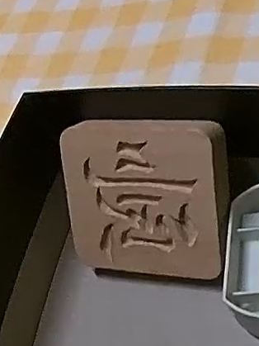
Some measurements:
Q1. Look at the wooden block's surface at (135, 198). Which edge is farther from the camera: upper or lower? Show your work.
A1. Normal (right, down, forward): [-0.51, 0.25, -0.82]
Result: The lower edge

